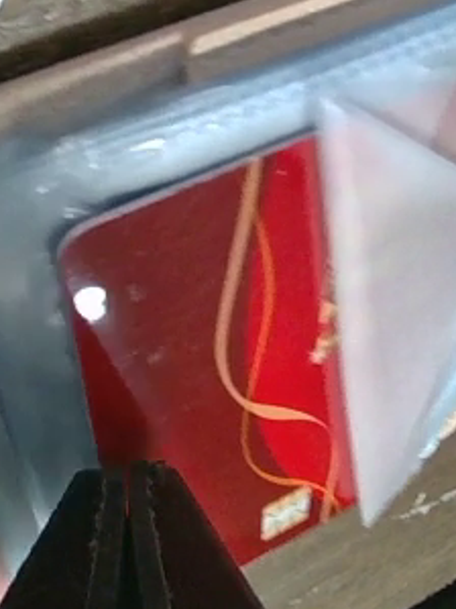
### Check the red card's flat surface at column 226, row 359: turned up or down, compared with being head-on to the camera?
down

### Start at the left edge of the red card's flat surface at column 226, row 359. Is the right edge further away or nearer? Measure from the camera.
further away

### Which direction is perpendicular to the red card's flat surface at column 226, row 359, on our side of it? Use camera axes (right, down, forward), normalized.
(0.51, 0.65, -0.57)

